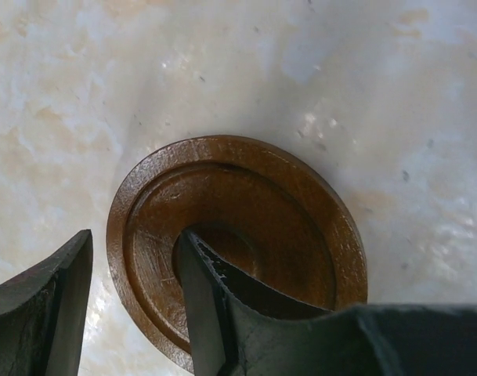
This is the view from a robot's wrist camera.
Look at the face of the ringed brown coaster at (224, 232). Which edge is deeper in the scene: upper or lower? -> the lower edge
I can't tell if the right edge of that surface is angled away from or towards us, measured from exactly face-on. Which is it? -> towards us
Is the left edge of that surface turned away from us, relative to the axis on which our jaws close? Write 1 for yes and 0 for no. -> 1
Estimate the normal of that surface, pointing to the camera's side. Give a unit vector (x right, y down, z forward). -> [-0.30, 0.14, -0.94]
